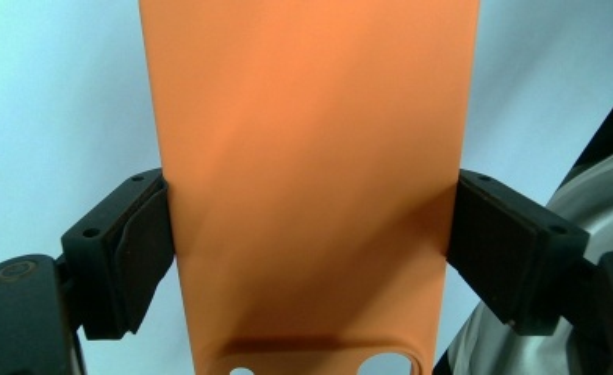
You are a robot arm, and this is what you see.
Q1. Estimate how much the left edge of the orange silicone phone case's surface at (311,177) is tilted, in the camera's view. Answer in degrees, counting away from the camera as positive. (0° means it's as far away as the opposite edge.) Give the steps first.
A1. Normal (right, down, forward): (0.08, 0.28, -0.96)
Result: -5

